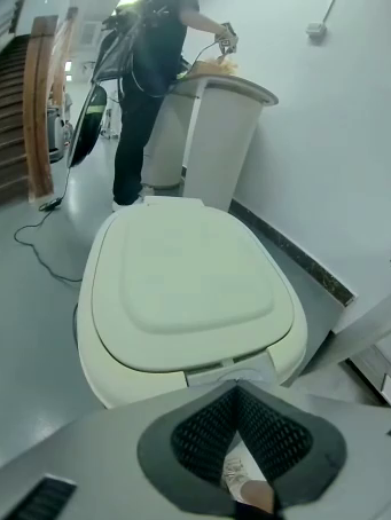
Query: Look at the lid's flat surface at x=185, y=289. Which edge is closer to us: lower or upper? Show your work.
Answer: Normal (right, down, forward): x=0.09, y=-0.77, z=-0.63
Result: the lower edge
